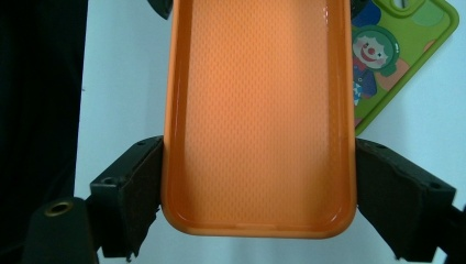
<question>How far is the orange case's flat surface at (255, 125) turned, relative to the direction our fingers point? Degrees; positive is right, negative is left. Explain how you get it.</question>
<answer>Normal (right, down, forward): x=0.01, y=-0.14, z=-0.99
Fingers: x=0.00, y=-0.29, z=0.96
Result: 0</answer>
